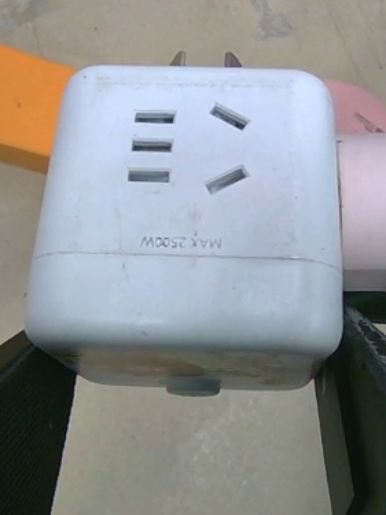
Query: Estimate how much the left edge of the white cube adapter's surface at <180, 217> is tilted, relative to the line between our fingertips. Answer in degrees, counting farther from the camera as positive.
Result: -1
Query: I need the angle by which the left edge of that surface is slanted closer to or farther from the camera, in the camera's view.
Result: 3 deg farther.
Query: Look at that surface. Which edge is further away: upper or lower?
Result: Upper.
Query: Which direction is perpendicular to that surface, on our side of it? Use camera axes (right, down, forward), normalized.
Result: x=-0.03, y=-0.31, z=-0.95
